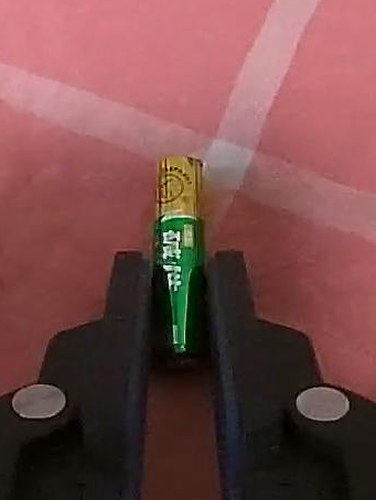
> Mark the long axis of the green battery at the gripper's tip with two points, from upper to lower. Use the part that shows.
<177, 155> and <180, 365>
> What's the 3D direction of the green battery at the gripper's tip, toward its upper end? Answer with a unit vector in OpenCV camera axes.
(-0.02, -0.89, 0.45)
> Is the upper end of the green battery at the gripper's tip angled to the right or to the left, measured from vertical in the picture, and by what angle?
To the left by 1 degree.
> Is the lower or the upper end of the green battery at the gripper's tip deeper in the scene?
The upper end.
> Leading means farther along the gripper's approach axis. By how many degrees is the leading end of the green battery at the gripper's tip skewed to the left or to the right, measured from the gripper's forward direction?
0 degrees.
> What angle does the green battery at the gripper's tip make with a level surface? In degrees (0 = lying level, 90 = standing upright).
1 degree.
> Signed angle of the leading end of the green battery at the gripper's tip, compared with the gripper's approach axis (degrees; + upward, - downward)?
35
